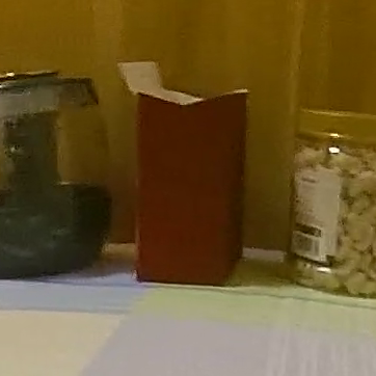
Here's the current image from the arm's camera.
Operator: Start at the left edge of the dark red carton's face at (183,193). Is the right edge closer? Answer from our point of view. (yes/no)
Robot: Yes.
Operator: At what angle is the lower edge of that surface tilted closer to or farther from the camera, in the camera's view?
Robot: Farther from the camera by 9°.
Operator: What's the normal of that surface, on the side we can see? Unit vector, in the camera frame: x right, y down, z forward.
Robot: (-0.20, 0.14, -0.97)
